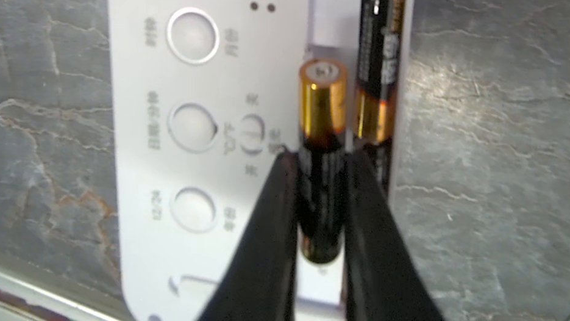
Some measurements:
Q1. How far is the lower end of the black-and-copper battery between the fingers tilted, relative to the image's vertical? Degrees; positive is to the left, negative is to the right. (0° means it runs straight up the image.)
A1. 1

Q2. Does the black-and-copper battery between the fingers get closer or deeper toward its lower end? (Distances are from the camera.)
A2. Deeper

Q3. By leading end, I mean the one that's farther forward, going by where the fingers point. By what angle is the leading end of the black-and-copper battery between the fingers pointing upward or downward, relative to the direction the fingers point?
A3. Upward by 73°

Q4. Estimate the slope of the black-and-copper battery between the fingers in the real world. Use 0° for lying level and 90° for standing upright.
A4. 1°

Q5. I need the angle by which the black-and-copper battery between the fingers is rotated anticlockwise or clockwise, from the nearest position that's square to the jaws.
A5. 0°

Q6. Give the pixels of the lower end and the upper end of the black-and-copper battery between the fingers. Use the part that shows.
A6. (321,263) and (323,58)

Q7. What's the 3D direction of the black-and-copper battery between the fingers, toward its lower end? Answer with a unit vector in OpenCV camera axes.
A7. [0.02, 0.81, 0.58]

